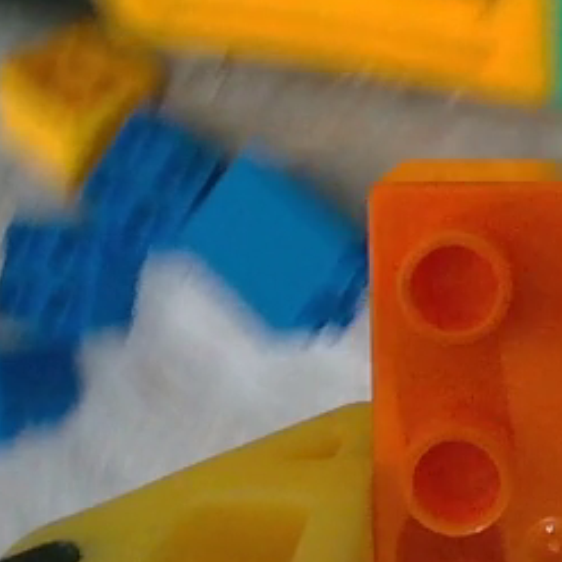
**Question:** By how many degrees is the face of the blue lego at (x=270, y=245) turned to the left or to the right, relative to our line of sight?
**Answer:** 29° left

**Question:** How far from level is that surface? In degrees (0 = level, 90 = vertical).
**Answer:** 1°

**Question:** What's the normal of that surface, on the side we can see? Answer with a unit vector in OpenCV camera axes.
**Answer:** [-0.47, 0.01, -0.88]

